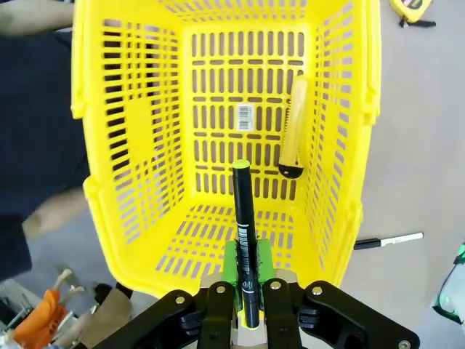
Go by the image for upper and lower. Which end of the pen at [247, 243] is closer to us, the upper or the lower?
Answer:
Upper
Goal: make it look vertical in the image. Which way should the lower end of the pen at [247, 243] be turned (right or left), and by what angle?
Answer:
Turn it 4° left
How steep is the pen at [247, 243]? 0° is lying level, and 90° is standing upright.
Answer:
7°
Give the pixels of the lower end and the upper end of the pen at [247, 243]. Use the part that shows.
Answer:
[251, 327] and [241, 159]
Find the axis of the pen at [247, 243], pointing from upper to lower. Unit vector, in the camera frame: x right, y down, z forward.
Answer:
x=0.08, y=0.97, z=0.22
